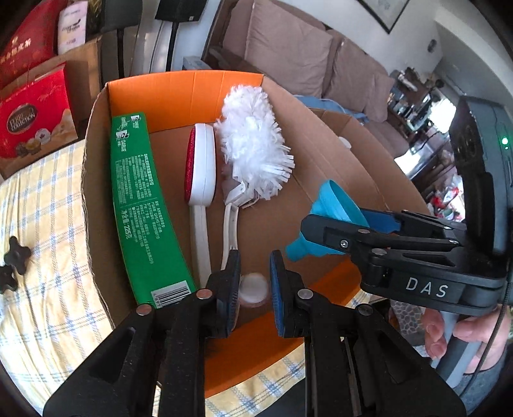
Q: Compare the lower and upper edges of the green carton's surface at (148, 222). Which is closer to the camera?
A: lower
